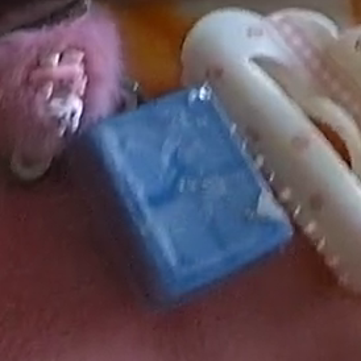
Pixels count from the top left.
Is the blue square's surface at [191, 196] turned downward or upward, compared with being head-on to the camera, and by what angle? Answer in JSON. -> {"direction": "up", "degrees": 16}
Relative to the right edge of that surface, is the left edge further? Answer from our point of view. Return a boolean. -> false
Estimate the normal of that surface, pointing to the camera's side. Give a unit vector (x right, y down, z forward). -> (0.27, -0.28, -0.92)
